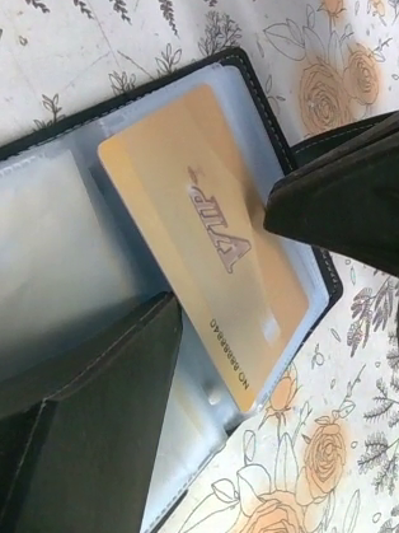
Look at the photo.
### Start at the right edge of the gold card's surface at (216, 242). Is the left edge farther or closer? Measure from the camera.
Closer.

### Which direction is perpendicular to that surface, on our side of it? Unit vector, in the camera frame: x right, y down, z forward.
[0.72, -0.12, -0.69]

